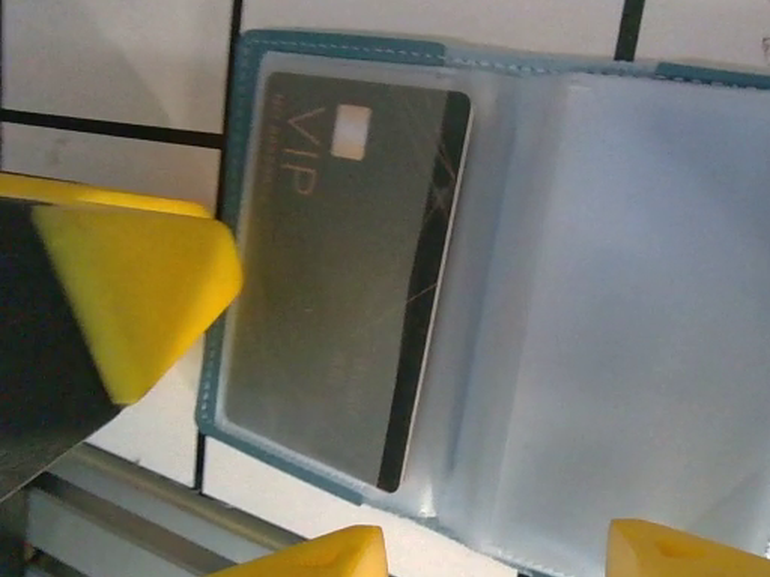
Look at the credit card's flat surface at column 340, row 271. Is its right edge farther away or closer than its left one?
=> closer
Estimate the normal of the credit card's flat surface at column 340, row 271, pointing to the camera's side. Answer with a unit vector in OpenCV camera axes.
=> (-0.56, 0.01, -0.83)
